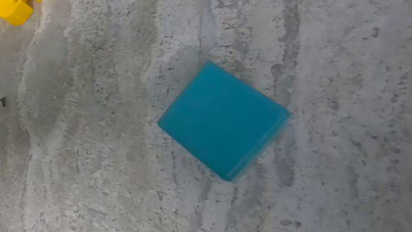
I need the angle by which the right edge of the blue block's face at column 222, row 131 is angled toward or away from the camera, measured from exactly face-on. 6 degrees toward the camera.
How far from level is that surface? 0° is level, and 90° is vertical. 3 degrees.
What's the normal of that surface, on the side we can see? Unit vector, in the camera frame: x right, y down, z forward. [-0.13, -0.02, -0.99]
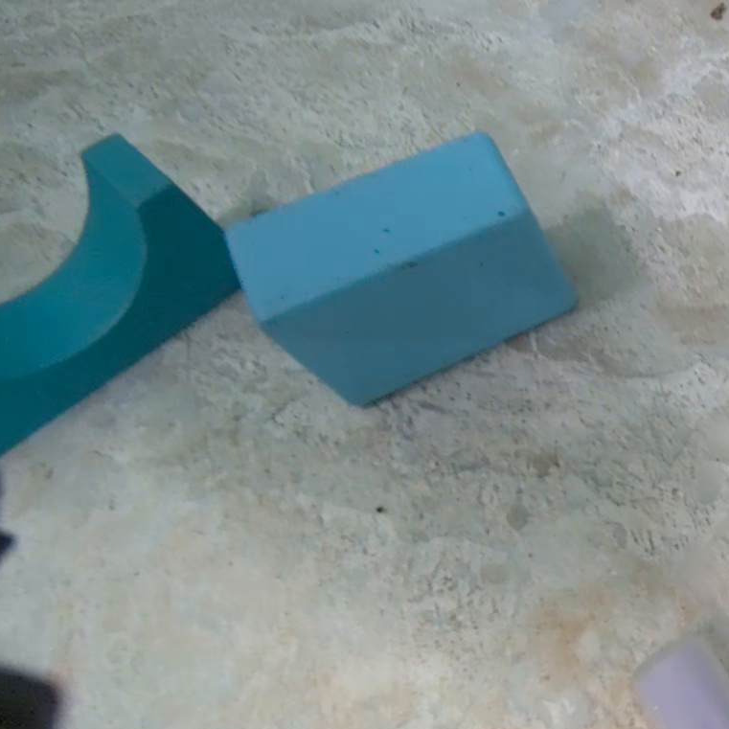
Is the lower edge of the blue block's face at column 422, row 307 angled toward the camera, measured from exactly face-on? No.
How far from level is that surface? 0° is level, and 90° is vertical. 70 degrees.
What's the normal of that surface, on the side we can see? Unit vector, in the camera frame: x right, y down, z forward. [0.01, 0.53, -0.85]
